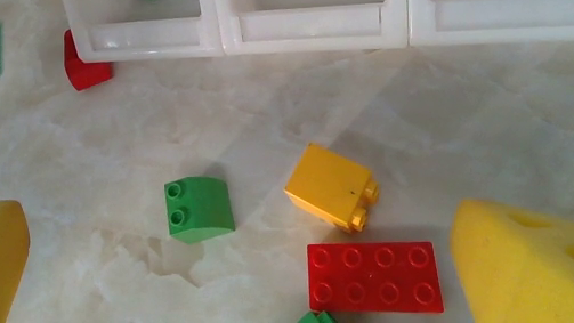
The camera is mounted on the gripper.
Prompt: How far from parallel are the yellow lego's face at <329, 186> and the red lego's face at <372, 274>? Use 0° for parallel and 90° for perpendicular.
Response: 1°

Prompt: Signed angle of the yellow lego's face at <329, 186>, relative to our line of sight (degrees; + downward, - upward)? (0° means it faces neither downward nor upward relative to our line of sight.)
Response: -16

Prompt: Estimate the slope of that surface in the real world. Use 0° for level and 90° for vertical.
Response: 1°

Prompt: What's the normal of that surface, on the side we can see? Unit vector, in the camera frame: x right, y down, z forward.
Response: [-0.20, -0.32, -0.93]

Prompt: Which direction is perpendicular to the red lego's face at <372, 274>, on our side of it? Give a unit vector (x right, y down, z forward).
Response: [-0.20, -0.31, -0.93]

